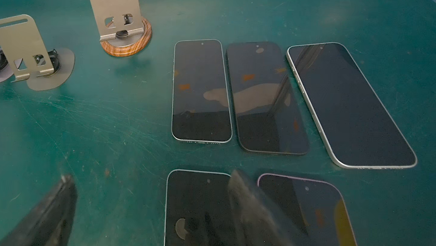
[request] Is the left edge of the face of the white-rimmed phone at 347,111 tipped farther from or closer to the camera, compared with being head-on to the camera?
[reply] Closer to the camera
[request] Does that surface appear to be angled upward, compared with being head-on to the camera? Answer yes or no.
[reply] Yes
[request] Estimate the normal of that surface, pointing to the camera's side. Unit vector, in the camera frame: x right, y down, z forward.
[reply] [0.11, -0.38, -0.92]
